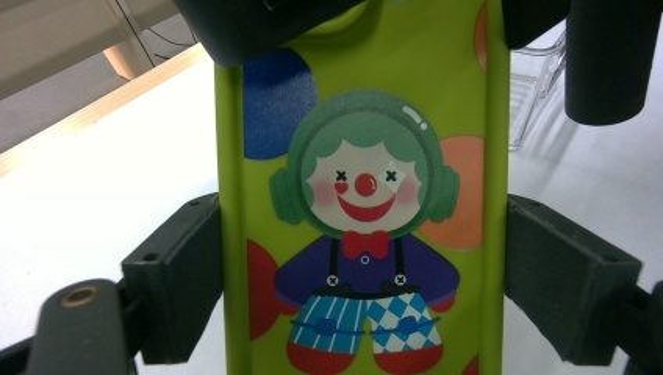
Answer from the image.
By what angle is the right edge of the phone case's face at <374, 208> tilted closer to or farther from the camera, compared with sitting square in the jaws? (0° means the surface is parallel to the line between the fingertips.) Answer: 1 degree farther
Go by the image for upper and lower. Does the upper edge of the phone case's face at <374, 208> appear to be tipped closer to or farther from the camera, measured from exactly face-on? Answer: closer
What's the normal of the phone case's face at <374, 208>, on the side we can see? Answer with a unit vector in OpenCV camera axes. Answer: x=0.01, y=0.10, z=-0.99
